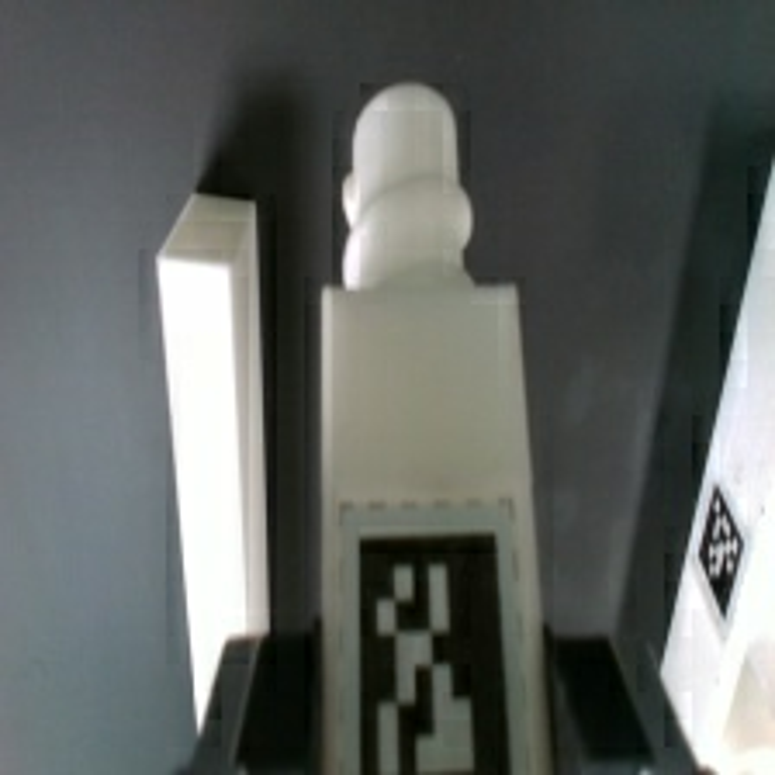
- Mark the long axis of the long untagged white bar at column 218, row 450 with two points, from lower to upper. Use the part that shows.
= column 233, row 710 and column 203, row 195
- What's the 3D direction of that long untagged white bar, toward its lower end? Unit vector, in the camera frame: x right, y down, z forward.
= (-0.05, 0.90, 0.44)
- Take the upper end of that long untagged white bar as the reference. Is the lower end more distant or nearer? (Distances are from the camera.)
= More distant
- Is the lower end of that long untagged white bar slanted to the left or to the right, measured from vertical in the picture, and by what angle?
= 3 deg to the right
